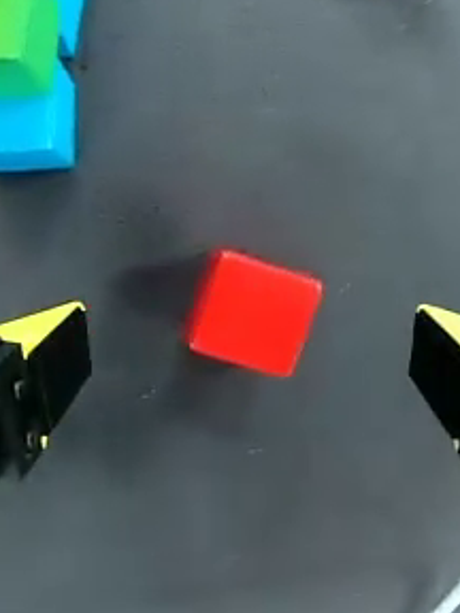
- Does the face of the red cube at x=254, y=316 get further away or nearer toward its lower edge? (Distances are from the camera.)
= further away
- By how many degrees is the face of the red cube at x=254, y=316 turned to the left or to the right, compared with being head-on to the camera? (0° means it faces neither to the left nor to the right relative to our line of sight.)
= right by 12 degrees
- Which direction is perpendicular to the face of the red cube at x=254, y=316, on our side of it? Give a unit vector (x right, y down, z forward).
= (0.15, 0.16, -0.98)
